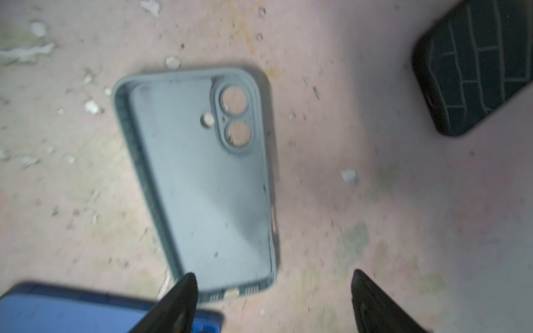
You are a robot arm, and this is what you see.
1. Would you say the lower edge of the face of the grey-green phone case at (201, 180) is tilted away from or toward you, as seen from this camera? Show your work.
Normal (right, down, forward): [0.15, 0.31, -0.94]
Result: away from me
